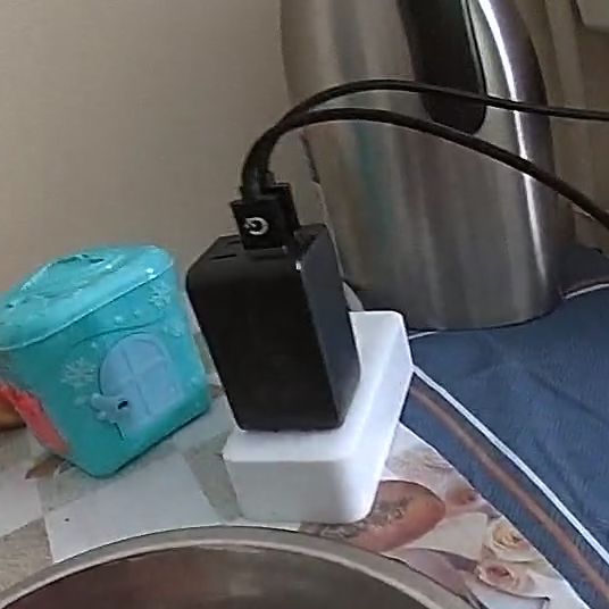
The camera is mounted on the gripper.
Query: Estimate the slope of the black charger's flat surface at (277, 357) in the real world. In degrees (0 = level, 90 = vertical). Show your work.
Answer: Normal (right, down, forward): [-0.19, 0.45, -0.88]
Up: [-0.22, -0.90, -0.38]
Result: 88 deg
